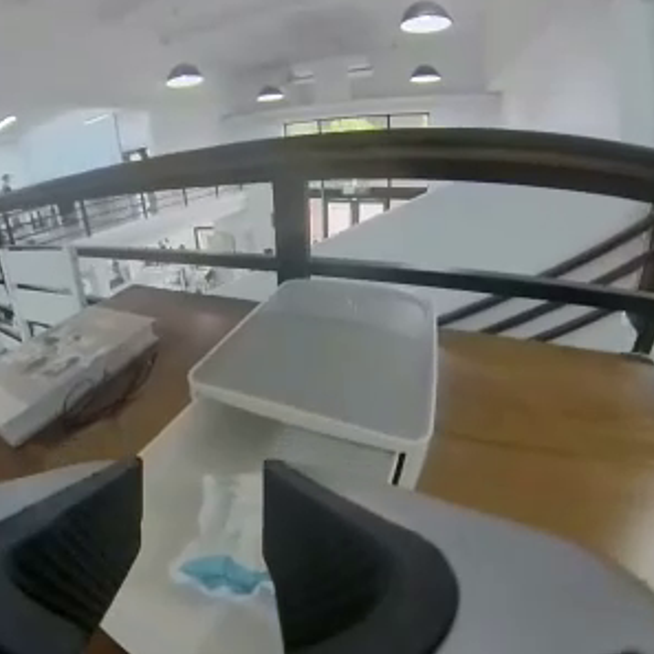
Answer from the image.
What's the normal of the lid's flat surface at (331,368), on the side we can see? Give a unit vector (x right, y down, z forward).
[0.06, -0.86, -0.51]
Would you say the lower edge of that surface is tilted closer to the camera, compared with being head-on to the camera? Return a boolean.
True
